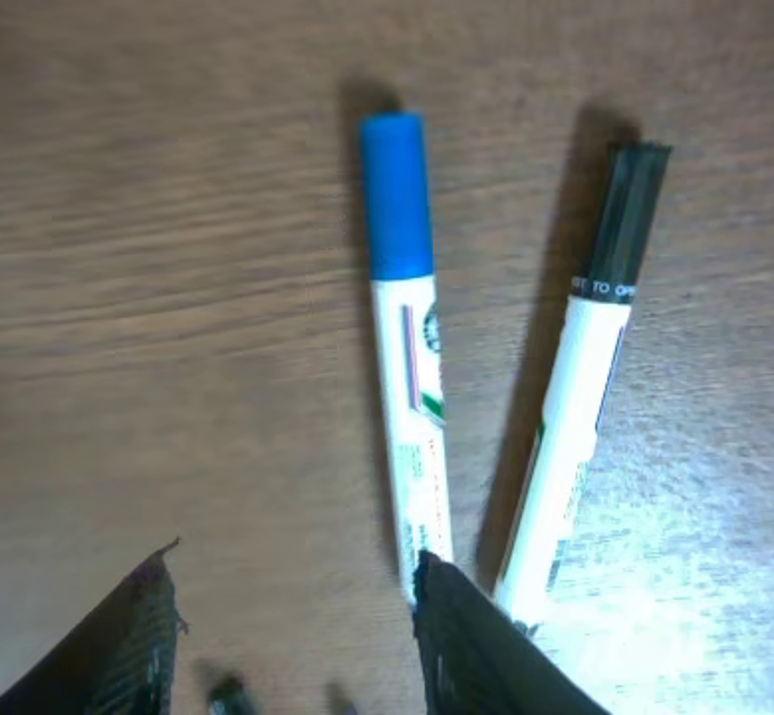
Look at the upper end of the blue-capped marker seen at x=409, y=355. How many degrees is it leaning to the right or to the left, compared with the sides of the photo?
5 degrees left
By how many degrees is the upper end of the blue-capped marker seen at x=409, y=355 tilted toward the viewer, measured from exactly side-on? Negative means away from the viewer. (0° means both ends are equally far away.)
19
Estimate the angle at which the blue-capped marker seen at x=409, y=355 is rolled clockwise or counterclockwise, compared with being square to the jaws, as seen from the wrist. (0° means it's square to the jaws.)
7 degrees CCW
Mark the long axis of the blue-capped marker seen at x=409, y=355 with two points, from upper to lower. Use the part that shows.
x=389, y=113 and x=429, y=600
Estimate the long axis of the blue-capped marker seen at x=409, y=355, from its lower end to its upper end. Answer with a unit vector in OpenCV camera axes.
x=-0.09, y=-0.95, z=-0.29
